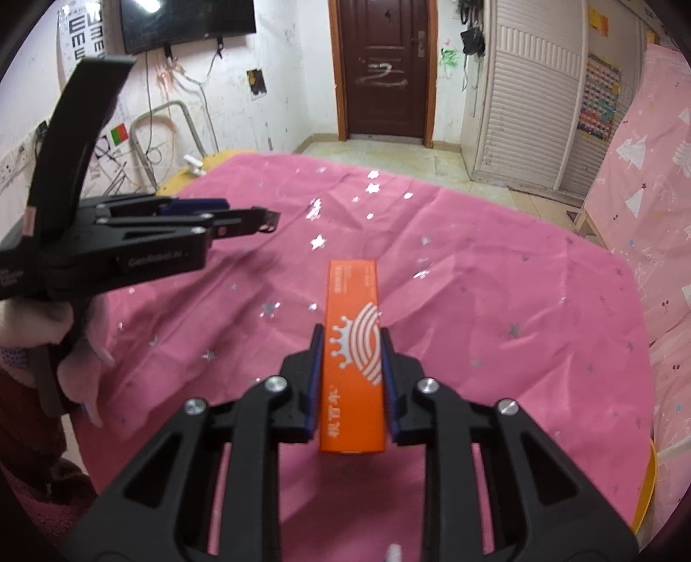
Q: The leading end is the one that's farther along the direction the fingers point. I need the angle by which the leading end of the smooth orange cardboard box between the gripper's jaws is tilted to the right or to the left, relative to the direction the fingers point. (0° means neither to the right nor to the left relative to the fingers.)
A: to the left by 1°
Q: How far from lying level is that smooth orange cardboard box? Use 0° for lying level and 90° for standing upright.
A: 4°
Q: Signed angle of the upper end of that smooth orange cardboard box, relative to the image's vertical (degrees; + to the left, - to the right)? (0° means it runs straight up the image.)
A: 1
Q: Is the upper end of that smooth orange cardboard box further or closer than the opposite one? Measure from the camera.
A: further
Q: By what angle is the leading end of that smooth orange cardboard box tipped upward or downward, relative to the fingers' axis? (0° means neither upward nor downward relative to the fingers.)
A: upward by 36°
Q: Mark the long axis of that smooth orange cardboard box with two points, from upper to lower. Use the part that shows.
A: (x=350, y=260) and (x=354, y=452)
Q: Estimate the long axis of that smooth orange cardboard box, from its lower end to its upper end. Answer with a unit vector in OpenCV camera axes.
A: [0.00, -0.79, 0.61]
